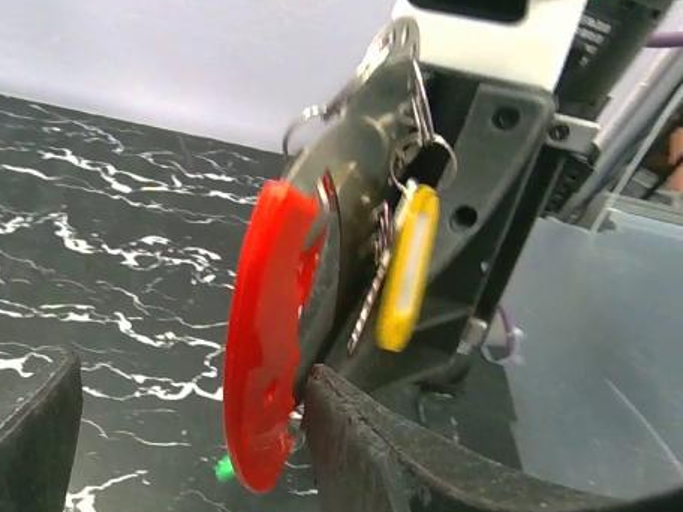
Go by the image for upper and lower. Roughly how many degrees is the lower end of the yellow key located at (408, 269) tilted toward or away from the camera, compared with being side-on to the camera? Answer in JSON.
{"direction": "toward", "degrees": 3}
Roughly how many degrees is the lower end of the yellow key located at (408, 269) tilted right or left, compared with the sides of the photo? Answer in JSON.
{"direction": "left", "degrees": 13}
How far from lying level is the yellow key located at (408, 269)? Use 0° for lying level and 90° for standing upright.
49 degrees.
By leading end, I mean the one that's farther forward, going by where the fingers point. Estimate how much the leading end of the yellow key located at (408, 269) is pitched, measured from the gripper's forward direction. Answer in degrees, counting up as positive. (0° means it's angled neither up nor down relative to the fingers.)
44
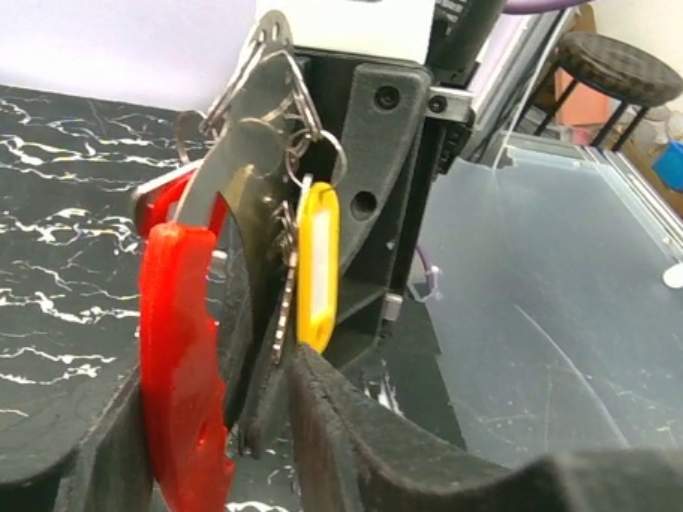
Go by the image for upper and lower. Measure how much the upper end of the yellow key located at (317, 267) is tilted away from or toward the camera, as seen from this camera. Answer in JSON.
{"direction": "away", "degrees": 2}
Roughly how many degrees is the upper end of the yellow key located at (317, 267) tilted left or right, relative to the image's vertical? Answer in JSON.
{"direction": "right", "degrees": 2}
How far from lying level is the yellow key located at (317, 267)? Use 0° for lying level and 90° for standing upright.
43 degrees.
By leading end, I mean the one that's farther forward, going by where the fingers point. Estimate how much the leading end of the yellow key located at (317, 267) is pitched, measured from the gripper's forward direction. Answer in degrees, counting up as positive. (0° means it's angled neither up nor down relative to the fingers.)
39
